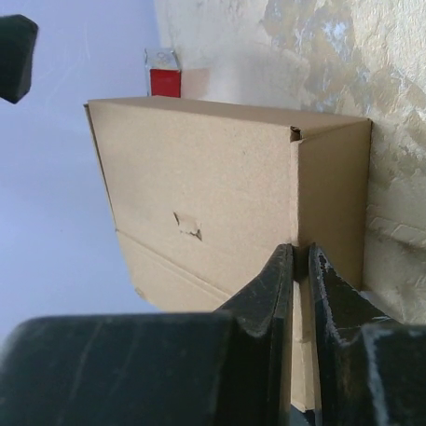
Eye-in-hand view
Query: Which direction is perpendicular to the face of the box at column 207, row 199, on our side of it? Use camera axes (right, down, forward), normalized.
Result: x=-0.79, y=0.31, z=-0.52
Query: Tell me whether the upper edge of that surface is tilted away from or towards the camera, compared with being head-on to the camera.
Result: towards
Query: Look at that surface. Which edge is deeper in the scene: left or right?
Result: left
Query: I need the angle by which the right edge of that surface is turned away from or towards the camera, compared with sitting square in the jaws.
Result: 40 degrees towards
